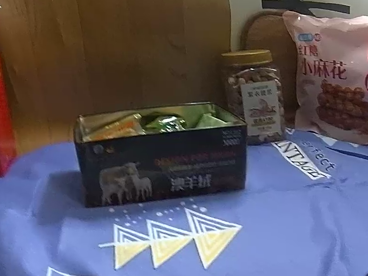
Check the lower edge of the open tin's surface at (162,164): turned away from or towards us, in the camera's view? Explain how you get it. Normal (right, down, forward): x=0.27, y=0.29, z=-0.92
Result: away
